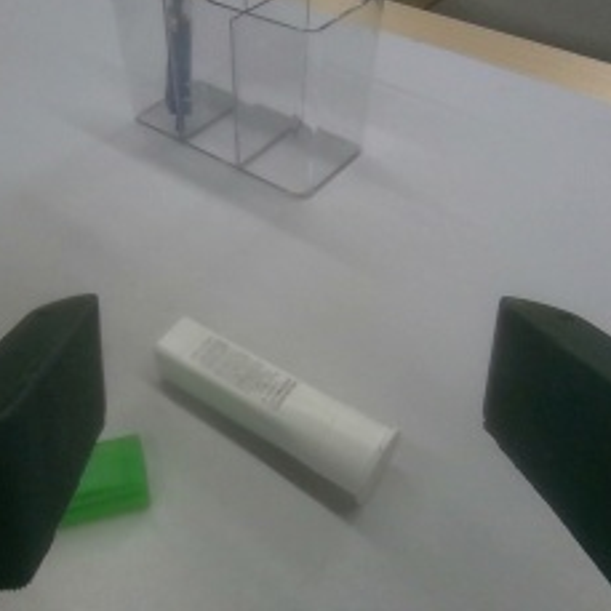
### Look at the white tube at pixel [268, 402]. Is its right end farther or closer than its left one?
Closer

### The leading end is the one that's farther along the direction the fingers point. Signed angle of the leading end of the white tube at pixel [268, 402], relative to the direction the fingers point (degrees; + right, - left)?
-55

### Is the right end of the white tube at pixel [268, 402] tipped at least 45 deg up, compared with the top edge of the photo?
No

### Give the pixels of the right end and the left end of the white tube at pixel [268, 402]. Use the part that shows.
[382, 467] and [160, 340]

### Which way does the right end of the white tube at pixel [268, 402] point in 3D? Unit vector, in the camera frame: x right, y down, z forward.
x=0.85, y=0.39, z=-0.36

